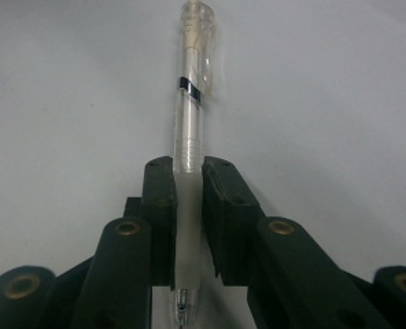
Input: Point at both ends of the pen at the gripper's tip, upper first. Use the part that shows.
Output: (196, 0) and (182, 328)
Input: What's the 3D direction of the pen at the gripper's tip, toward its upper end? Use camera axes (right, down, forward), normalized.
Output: (0.02, -0.94, 0.35)
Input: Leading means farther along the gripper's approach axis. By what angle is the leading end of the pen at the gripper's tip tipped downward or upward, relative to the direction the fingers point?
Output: upward by 52 degrees
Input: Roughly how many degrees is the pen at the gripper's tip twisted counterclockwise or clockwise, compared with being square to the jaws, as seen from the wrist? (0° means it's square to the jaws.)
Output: clockwise by 5 degrees
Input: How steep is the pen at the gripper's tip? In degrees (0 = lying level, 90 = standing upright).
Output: 1 degree
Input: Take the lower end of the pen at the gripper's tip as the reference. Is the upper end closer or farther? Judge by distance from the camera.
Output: farther
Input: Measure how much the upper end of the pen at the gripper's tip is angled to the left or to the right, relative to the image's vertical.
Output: to the right by 2 degrees
